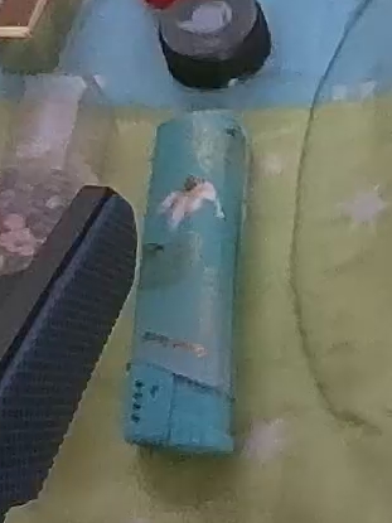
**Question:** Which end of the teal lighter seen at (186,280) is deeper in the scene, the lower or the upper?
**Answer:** the upper end

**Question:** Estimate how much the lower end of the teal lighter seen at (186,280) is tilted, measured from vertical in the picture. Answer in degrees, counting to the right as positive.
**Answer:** -6

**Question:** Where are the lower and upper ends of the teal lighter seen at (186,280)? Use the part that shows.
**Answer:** (173,451) and (206,109)

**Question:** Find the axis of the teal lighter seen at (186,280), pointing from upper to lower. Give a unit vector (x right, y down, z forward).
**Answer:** (-0.10, 0.91, -0.40)

